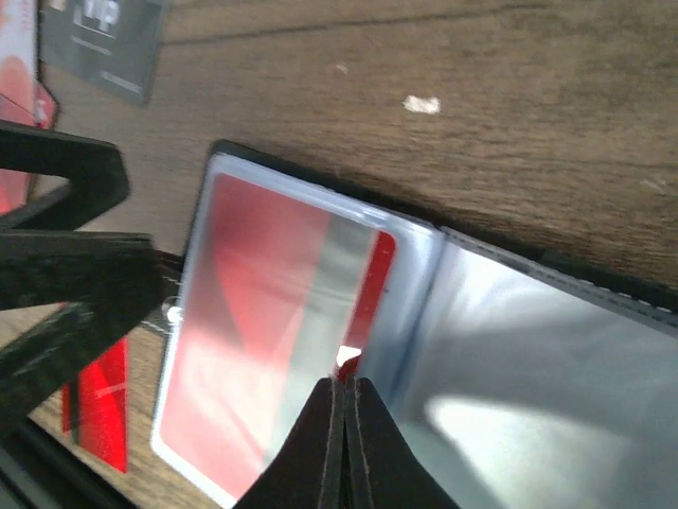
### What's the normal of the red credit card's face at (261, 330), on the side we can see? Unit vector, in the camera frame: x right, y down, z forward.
[-0.47, 0.06, -0.88]

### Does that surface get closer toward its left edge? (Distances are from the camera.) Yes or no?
No.

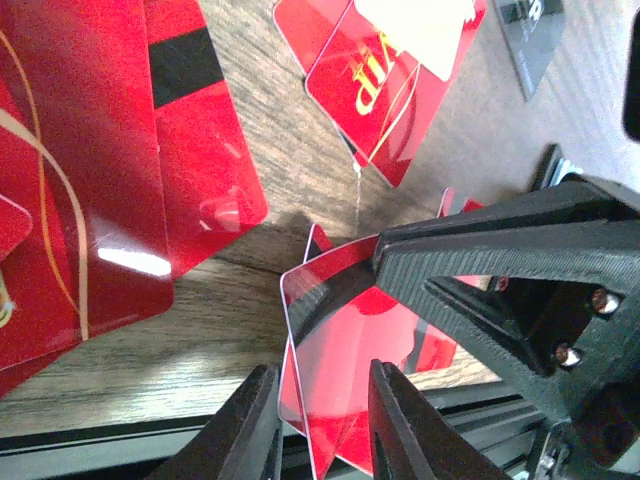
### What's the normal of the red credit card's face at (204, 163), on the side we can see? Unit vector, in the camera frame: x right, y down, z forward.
[0.68, 0.29, -0.68]

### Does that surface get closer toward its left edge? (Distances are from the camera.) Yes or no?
Yes.

